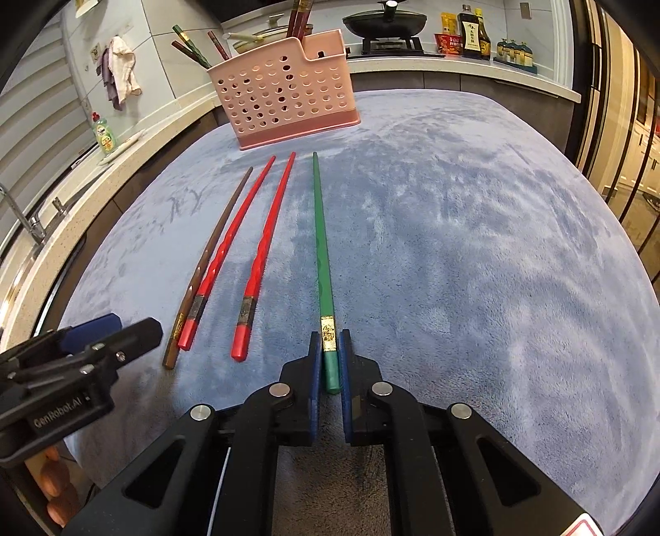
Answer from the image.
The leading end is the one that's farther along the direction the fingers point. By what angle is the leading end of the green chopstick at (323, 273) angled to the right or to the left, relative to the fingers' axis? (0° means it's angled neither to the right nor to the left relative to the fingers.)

6° to the left

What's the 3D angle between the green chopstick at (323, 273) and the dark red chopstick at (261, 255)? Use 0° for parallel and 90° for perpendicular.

6°

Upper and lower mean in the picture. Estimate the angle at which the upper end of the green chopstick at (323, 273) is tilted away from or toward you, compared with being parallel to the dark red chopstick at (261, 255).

2° away from me

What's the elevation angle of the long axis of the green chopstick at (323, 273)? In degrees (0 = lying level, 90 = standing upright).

0°

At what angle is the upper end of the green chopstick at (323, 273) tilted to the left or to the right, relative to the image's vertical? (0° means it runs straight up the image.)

4° to the left

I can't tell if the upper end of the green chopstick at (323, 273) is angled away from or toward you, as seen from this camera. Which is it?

away from me

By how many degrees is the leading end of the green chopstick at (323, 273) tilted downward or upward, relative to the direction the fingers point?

36° upward

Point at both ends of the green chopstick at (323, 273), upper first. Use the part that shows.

(315, 151) and (333, 394)

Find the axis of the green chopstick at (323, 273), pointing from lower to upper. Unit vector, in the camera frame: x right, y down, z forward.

(-0.07, -0.75, 0.66)

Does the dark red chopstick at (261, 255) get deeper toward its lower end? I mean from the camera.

no

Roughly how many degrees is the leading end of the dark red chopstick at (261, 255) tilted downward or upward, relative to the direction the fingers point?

38° upward

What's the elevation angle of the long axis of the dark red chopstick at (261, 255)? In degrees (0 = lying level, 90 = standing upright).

0°

